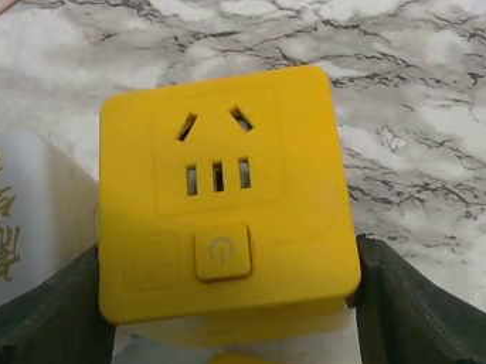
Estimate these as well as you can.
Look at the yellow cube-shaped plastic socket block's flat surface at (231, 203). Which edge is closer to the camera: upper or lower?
the lower edge
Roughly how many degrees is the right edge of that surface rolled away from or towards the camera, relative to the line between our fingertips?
6° towards the camera
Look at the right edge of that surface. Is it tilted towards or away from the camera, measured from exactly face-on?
towards the camera
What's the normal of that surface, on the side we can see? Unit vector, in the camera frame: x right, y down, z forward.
[-0.16, -0.31, -0.94]
